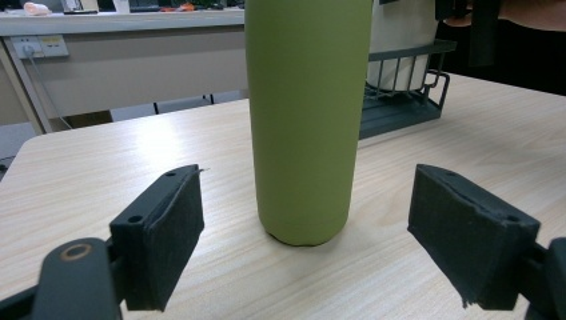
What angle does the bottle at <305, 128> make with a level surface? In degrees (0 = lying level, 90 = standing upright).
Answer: 89 degrees
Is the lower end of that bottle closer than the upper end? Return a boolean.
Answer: False
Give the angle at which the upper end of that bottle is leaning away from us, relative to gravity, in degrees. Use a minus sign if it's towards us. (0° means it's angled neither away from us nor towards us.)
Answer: -1
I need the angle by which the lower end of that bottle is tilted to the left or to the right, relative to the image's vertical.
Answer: Left by 1 degree
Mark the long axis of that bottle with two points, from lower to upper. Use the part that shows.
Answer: <303, 246> and <307, 0>
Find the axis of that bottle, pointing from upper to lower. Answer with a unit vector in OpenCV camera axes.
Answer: [0.02, 0.87, 0.50]
